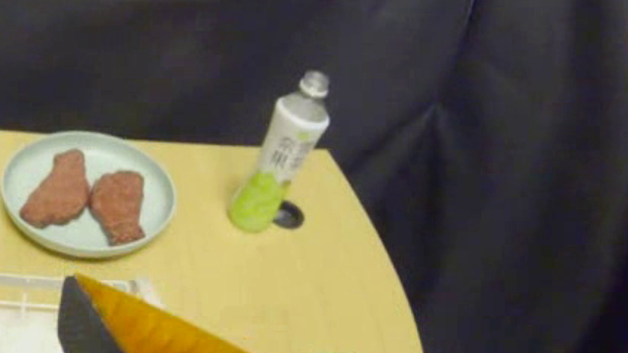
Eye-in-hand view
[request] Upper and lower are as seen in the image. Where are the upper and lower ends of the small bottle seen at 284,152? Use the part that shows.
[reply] 317,72 and 243,230
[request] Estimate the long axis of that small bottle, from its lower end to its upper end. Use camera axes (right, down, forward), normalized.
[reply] [0.40, -0.77, -0.49]
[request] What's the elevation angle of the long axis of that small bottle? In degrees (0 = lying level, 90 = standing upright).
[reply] 89°
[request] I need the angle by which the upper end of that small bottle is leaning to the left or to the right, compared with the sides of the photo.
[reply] right by 25°
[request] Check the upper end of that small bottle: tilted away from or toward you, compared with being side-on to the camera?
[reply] toward
